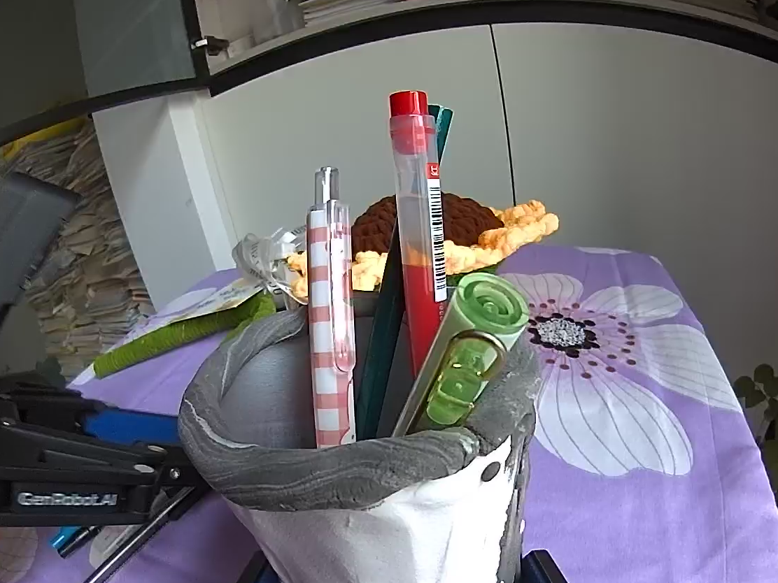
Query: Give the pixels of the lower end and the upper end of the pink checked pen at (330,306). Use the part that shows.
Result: (336,446) and (328,167)
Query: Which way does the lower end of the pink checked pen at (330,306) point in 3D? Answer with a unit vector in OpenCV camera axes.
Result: (0.02, 0.99, -0.10)
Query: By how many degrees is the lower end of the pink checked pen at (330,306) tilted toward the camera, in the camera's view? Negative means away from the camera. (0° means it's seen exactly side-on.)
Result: 4
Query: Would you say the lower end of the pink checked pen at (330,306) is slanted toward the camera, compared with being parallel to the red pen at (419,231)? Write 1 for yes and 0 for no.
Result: 1
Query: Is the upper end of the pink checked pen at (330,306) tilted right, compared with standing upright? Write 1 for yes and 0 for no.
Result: 1
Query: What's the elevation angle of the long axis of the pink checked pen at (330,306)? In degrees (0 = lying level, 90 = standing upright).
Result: 62°
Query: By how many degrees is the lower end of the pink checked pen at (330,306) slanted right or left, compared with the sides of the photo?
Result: right by 2°
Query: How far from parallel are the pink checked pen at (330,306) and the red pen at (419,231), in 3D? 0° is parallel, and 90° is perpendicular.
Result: 16°
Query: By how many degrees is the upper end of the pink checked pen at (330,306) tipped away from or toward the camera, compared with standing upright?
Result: away by 25°
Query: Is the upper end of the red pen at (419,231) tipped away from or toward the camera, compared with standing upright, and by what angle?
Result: away by 11°
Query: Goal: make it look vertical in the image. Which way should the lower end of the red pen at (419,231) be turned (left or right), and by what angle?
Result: turn it left by 3°
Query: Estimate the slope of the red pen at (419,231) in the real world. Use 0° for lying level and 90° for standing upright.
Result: 77°
